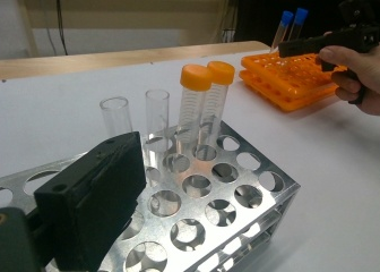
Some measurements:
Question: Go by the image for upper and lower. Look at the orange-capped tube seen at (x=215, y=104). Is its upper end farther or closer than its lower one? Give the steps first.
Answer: Ends: upper (x=225, y=62); lower (x=205, y=145)
Axis, lower to upper (right, down, forward): (0.17, -0.84, -0.51)
Result: Closer

